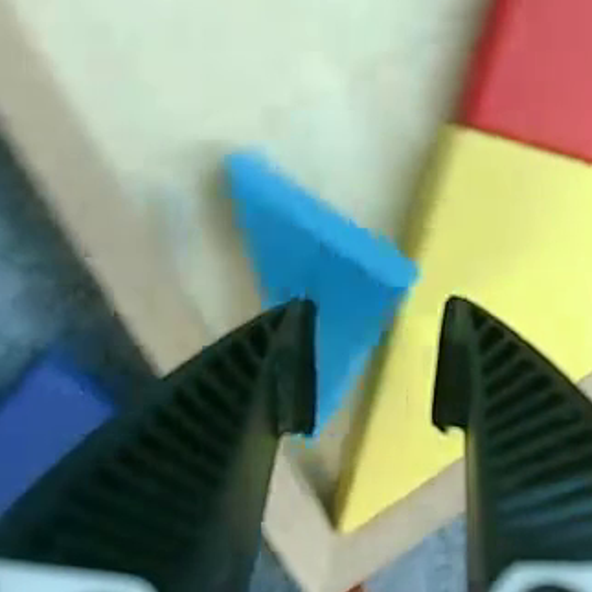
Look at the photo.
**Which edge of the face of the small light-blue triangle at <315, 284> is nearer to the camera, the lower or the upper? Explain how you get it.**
Normal (right, down, forward): x=-0.46, y=0.50, z=-0.74
Result: Upper.

